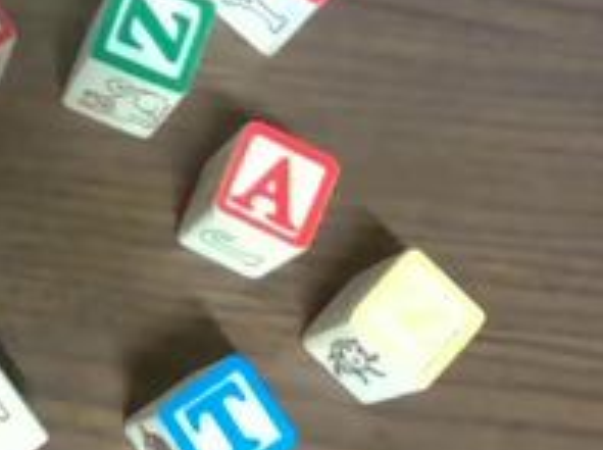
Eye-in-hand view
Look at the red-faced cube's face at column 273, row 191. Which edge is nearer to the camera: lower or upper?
Lower
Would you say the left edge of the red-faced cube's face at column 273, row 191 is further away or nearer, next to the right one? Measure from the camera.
Nearer
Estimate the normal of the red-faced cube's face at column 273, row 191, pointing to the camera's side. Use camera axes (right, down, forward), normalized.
x=0.42, y=-0.28, z=-0.86
